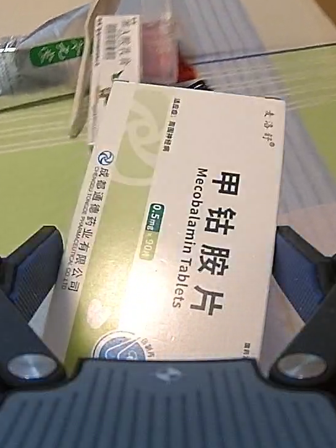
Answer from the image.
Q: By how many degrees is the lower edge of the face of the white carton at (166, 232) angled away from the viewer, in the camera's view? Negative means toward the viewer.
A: -19
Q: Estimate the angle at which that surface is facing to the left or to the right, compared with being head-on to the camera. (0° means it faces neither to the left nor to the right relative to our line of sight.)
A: Left by 3°
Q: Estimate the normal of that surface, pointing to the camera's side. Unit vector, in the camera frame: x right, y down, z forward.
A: x=-0.04, y=-0.34, z=-0.94
